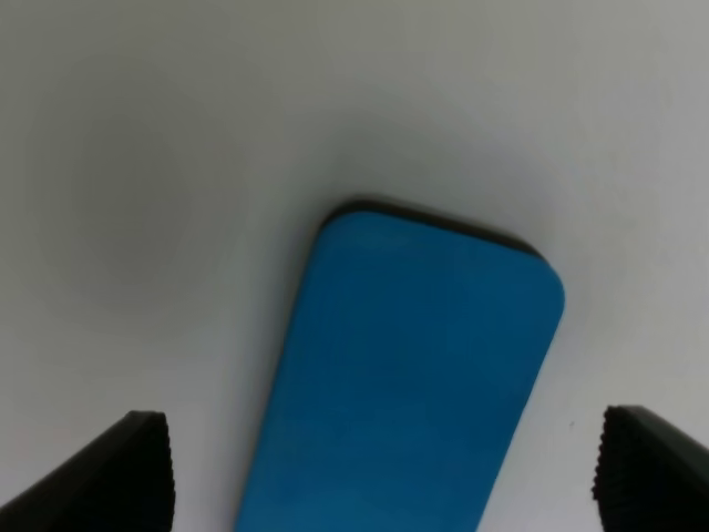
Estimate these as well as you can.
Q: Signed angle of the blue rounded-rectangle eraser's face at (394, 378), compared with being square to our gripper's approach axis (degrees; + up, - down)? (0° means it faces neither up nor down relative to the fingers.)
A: 5
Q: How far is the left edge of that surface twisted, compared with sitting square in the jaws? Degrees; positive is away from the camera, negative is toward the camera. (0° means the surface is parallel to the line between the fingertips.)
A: 1
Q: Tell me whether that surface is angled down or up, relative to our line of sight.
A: down
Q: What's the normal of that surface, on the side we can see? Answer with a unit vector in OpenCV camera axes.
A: (-0.02, 0.31, -0.95)
